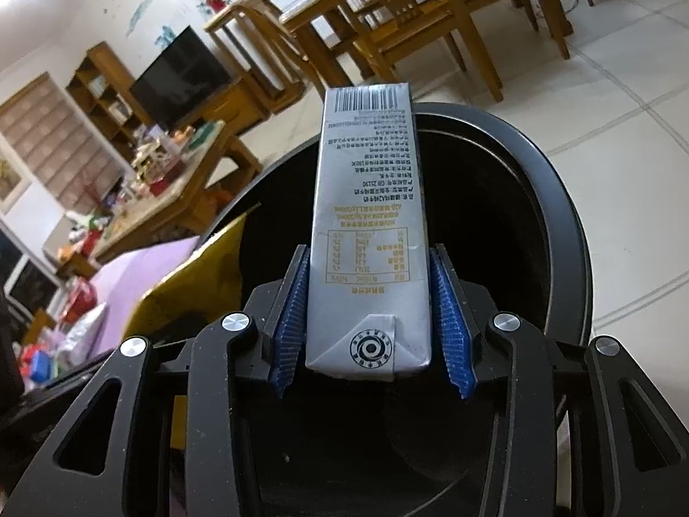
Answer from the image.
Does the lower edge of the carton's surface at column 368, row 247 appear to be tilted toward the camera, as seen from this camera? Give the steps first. Normal (right, down, forward): [-0.12, -0.35, -0.93]
Result: Yep
